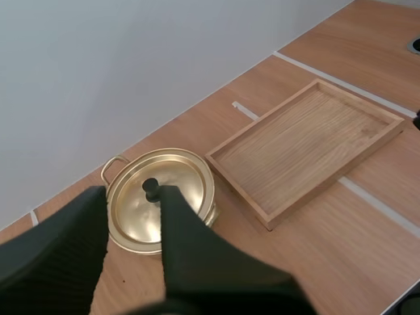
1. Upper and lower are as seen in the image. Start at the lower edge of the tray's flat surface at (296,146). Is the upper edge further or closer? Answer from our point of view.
Further.
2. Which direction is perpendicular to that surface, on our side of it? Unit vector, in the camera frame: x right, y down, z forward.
(-0.22, -0.61, -0.76)
